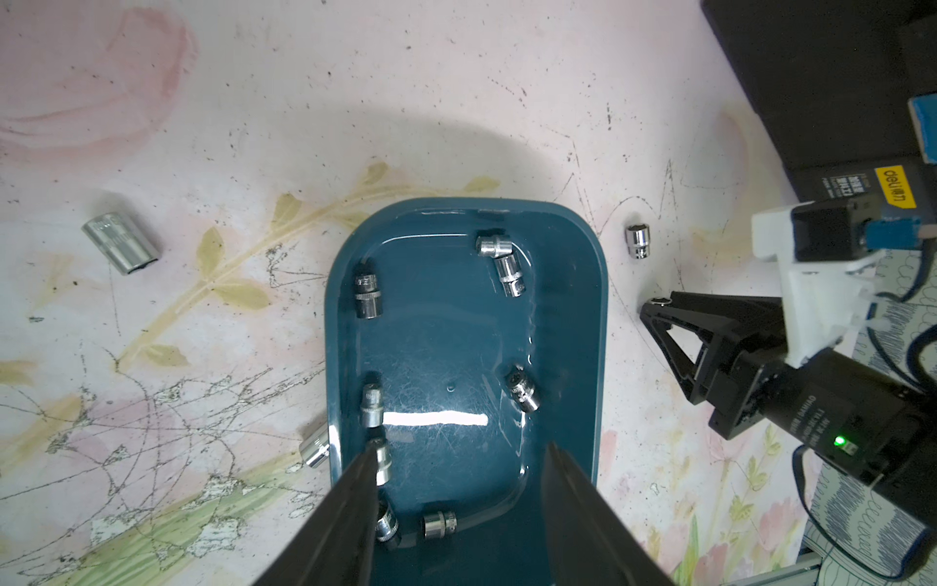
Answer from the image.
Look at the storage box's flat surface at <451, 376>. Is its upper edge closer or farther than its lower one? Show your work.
Normal (right, down, forward): (0.36, 0.16, -0.92)
Result: Closer
